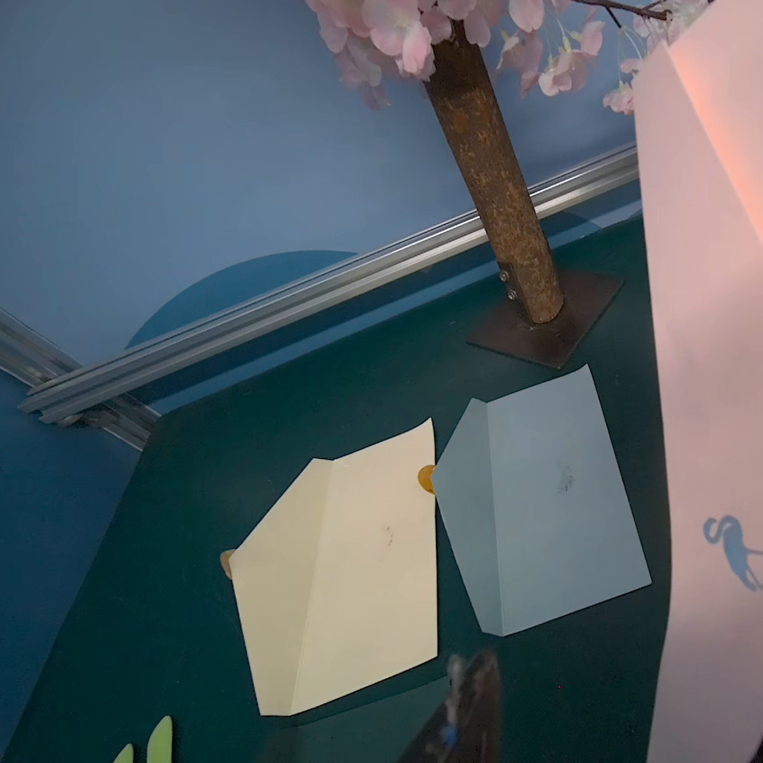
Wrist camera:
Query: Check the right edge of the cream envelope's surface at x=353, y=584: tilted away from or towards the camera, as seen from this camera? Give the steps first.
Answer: Normal (right, down, forward): x=-0.53, y=-0.64, z=-0.56
Result: Towards
